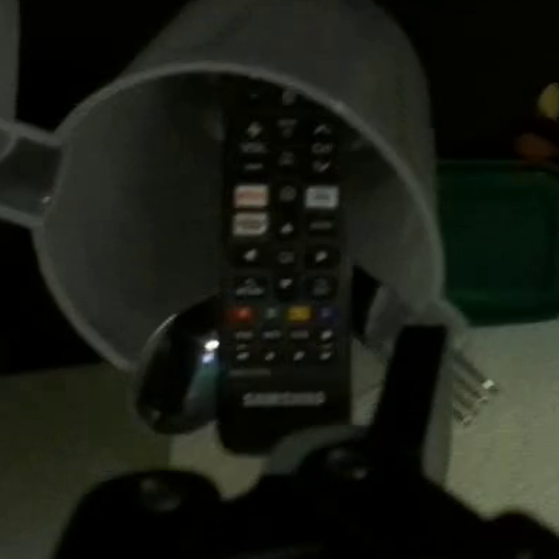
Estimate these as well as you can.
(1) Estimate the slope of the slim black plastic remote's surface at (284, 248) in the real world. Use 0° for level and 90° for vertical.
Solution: 51°
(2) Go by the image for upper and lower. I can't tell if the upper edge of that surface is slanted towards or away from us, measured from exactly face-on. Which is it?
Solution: away
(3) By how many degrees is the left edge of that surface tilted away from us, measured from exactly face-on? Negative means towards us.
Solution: 3
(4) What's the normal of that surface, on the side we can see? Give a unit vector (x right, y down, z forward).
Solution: (-0.06, -0.22, -0.97)
